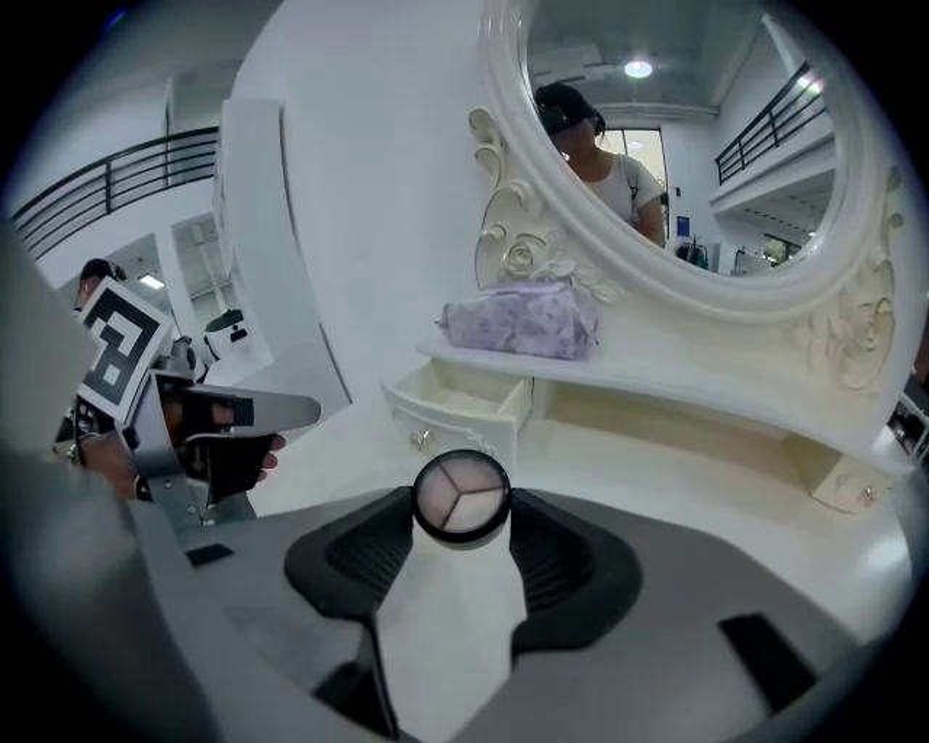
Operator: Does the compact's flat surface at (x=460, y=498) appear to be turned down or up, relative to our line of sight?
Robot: up
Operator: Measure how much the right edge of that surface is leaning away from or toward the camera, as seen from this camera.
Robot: 6° toward
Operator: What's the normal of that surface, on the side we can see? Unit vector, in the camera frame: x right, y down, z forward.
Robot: [-0.10, -0.65, -0.75]
